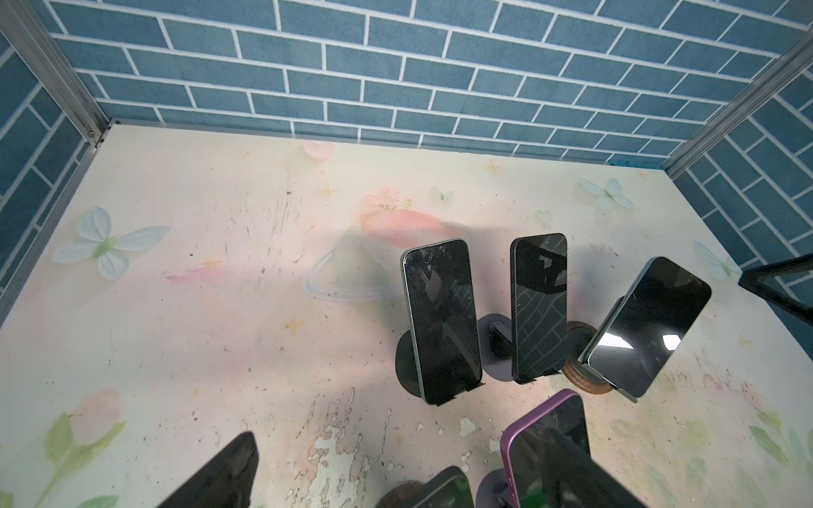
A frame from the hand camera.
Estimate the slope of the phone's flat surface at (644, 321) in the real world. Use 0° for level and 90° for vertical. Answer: 40 degrees
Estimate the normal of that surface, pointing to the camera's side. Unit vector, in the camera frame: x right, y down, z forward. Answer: x=-0.13, y=0.01, z=-0.99
